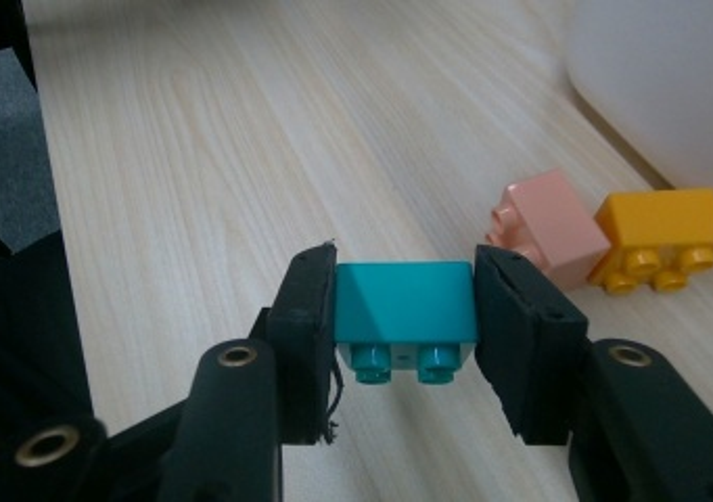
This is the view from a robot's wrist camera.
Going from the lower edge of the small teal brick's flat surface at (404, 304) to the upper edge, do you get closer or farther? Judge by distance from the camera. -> farther
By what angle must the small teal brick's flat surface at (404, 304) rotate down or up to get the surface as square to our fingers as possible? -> turn it 43° down
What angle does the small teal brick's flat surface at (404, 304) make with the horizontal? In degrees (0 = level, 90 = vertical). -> 6°
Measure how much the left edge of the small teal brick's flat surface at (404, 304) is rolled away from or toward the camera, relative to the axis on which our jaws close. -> 1° away
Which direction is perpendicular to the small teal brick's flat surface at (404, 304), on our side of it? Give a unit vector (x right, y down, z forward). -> (-0.03, -0.42, -0.91)
